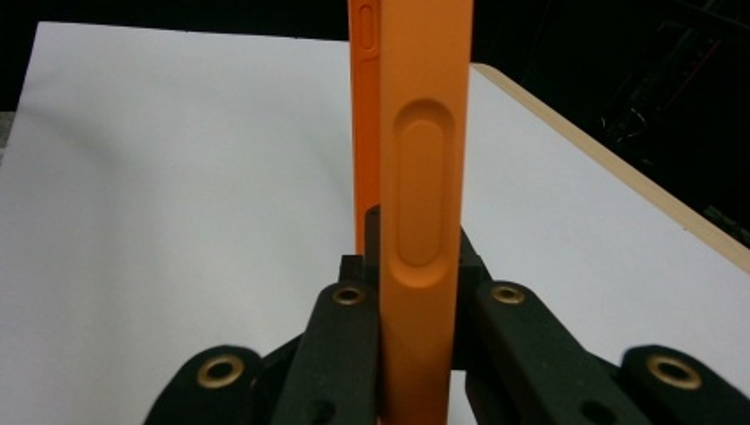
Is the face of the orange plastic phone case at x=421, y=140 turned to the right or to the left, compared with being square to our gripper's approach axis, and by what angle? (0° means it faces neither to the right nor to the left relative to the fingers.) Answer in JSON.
{"direction": "none", "degrees": 0}
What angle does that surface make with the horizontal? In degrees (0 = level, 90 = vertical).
66°.
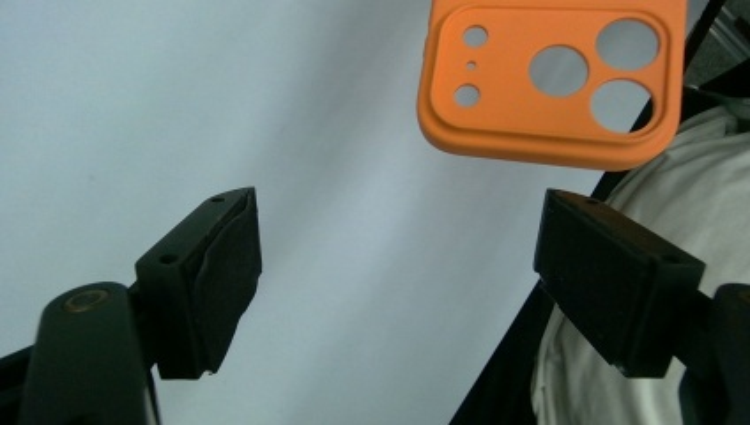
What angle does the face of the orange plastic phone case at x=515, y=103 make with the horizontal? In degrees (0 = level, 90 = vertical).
22°.
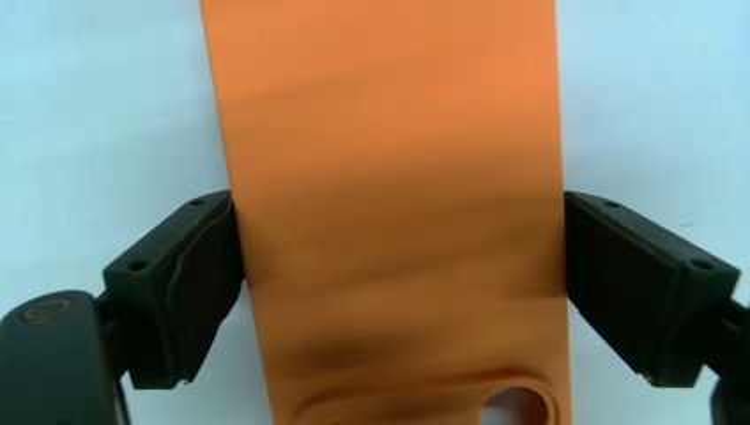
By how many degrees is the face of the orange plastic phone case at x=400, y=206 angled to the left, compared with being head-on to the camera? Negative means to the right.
-4
